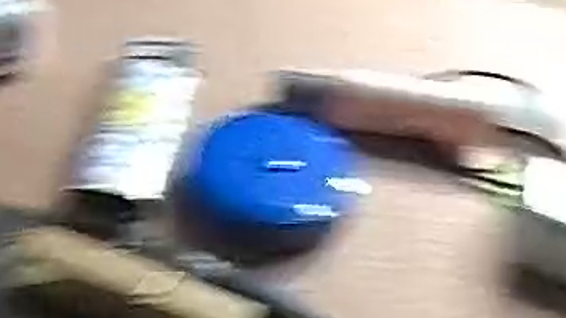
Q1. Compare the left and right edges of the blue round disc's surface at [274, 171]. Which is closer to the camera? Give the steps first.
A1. Normal (right, down, forward): [0.22, -0.74, -0.63]
Result: Left

